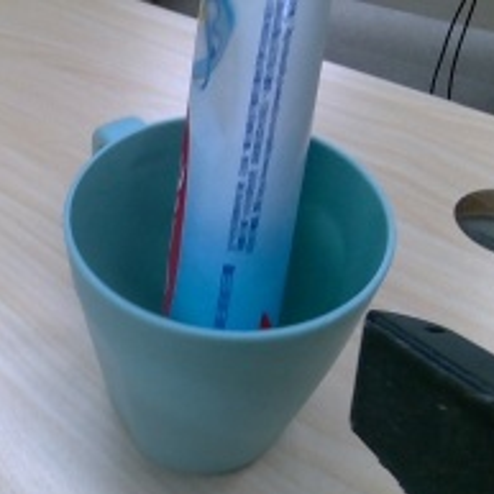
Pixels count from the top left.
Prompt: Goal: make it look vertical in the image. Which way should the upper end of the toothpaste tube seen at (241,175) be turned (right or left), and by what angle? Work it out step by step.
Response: Ends: upper (257,0); lower (226,329)
Result: Turn it left by 5 degrees

